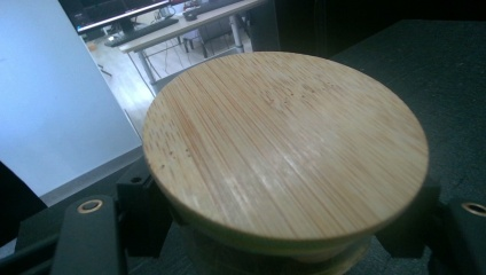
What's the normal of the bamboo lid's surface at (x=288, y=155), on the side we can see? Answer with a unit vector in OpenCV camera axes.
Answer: [-0.01, -0.71, -0.71]
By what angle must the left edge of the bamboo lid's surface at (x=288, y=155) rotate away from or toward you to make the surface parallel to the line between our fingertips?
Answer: Turn it toward me by 1 deg.
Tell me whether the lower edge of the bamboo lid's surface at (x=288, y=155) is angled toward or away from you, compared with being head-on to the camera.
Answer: Toward.
